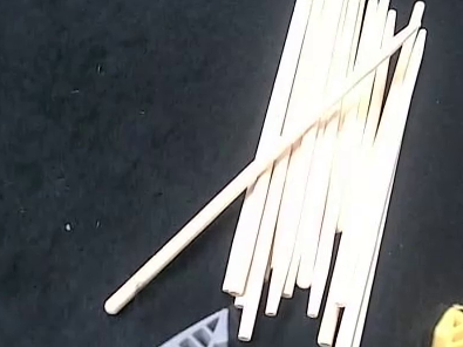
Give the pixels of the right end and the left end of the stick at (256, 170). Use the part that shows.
(416, 23) and (104, 309)
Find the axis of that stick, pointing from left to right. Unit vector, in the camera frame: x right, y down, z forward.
[0.68, -0.61, 0.40]
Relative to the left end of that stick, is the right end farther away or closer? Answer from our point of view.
Farther away.
